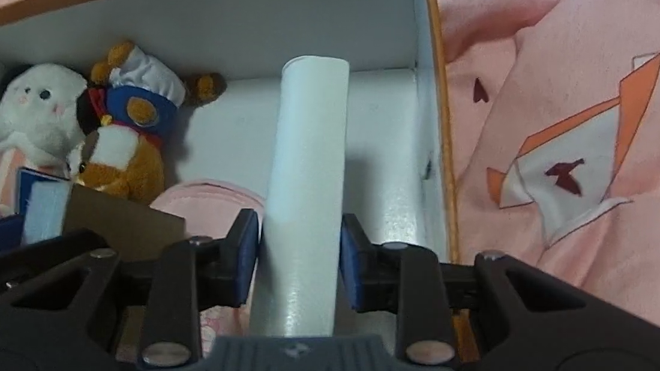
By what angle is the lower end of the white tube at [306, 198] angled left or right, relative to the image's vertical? 6 degrees left
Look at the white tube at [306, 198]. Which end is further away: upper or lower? upper
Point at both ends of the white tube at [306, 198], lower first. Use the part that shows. [292, 338] and [319, 56]
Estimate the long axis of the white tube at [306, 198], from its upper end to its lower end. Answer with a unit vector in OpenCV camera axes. x=-0.07, y=0.92, z=-0.38
